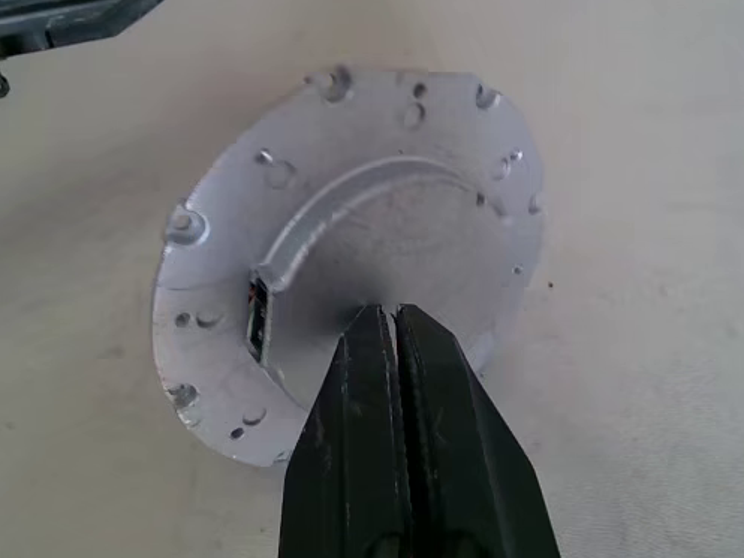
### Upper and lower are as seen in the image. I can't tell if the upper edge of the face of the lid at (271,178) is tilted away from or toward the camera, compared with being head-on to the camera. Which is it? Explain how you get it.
Normal (right, down, forward): x=0.48, y=0.41, z=-0.78
Result: Toward

